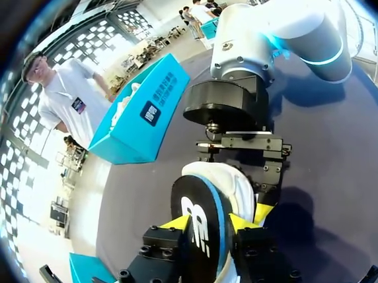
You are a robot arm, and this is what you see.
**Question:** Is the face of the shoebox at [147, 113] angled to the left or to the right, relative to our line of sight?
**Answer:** Right.

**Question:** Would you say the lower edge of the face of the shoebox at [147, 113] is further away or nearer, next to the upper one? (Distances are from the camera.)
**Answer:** Nearer.

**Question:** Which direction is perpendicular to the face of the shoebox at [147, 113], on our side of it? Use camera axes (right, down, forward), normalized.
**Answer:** (0.78, -0.11, -0.61)

